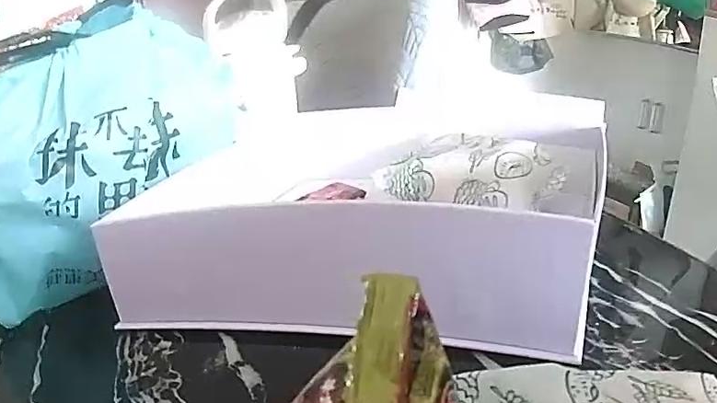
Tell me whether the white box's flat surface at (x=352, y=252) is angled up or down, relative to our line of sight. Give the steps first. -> Normal (right, down, forward): x=-0.36, y=0.31, z=-0.88
Result: down
